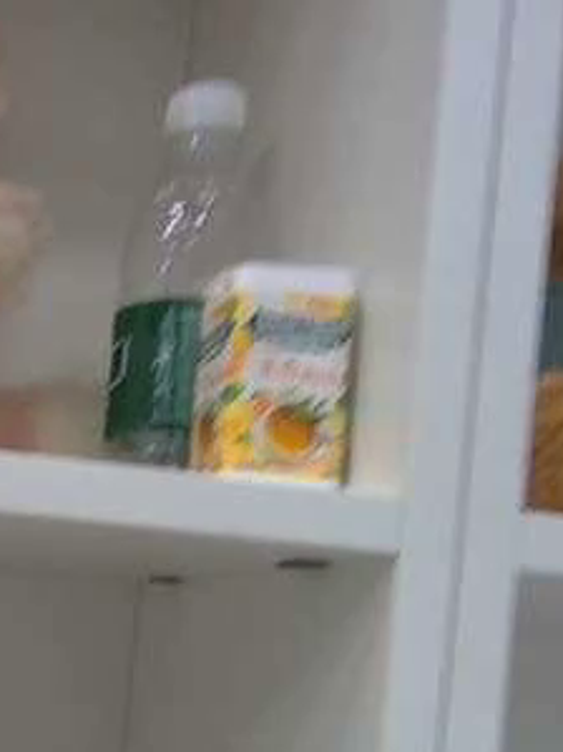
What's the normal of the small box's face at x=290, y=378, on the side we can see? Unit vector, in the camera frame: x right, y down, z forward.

x=0.33, y=-0.23, z=-0.91

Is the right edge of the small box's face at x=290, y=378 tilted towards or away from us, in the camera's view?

away

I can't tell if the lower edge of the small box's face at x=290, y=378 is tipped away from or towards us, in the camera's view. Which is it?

towards

